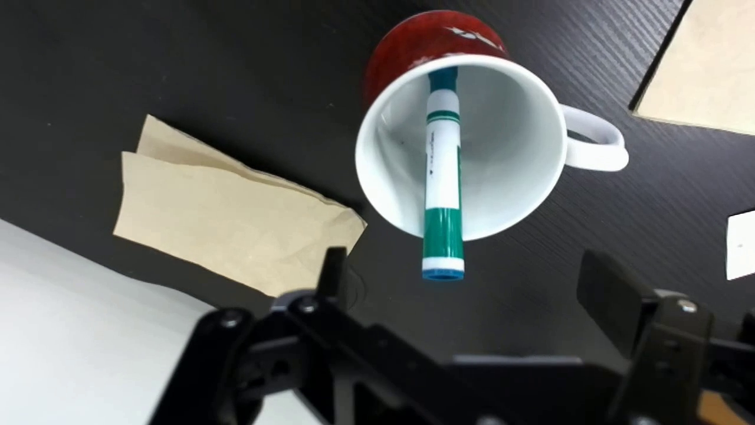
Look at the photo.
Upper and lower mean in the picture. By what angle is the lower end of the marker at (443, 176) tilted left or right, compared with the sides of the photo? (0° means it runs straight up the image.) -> 1° left
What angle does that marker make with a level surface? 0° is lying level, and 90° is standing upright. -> 55°
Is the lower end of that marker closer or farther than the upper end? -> closer
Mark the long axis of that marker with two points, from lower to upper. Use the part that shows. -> (442, 280) and (444, 67)
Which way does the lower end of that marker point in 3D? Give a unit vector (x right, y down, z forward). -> x=-0.06, y=0.94, z=-0.35
